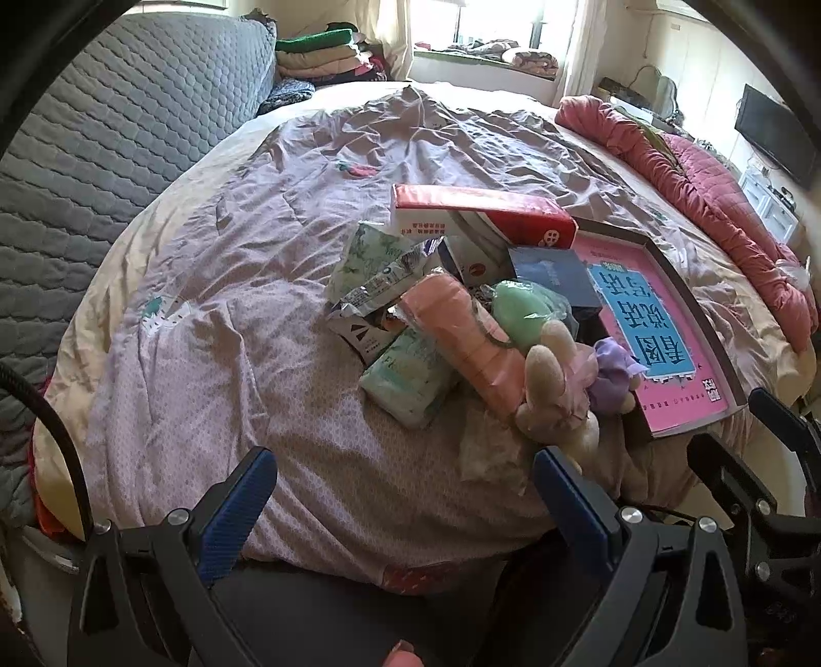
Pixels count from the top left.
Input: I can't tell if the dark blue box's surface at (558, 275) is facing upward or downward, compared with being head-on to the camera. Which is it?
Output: Up.
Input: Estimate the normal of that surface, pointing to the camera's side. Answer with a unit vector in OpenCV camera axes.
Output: [-0.02, -0.58, -0.82]
